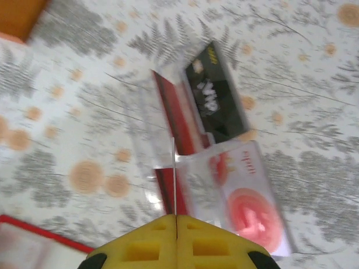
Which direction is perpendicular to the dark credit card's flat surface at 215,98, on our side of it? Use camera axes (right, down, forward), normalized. [-0.76, 0.05, -0.65]
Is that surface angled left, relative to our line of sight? yes
